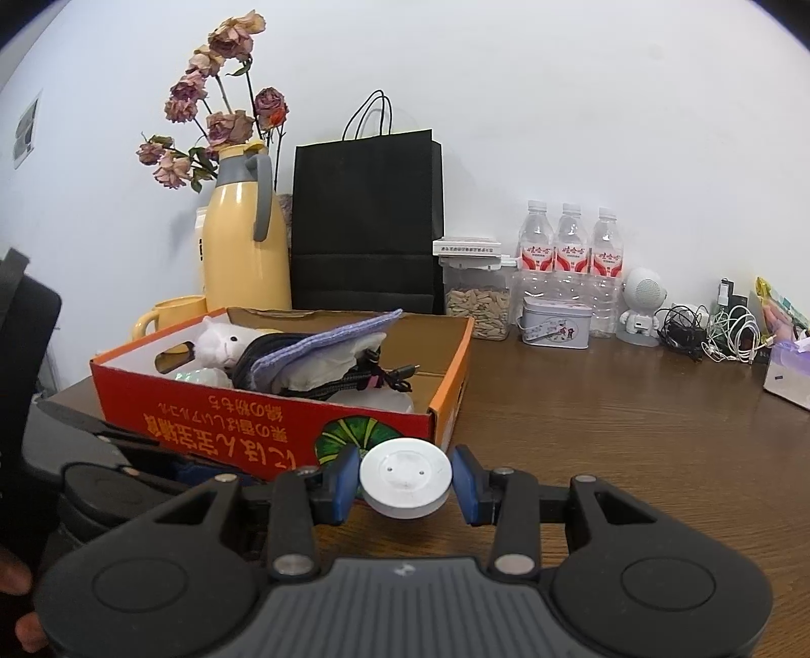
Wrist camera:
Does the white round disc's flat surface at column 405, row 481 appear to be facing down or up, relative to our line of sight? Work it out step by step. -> Normal (right, down, forward): [-0.03, -0.84, -0.53]
Result: Up
